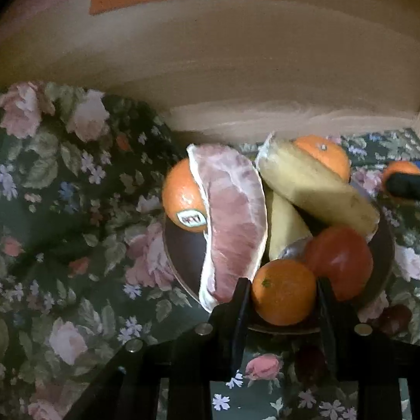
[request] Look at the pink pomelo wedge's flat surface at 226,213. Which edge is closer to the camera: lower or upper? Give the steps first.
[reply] Normal (right, down, forward): (0.23, -0.29, -0.93)
Result: The lower edge.
